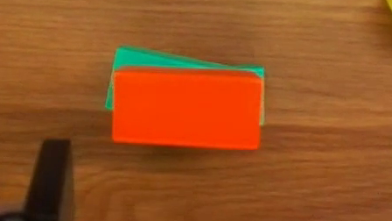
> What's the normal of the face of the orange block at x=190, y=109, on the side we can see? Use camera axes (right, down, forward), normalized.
(-0.09, 0.22, -0.97)
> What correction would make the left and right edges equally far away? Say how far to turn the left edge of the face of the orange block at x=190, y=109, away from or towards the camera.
Turn it 6° towards the camera
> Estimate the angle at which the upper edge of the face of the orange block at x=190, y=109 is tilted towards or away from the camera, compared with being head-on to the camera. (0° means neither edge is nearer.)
12° towards
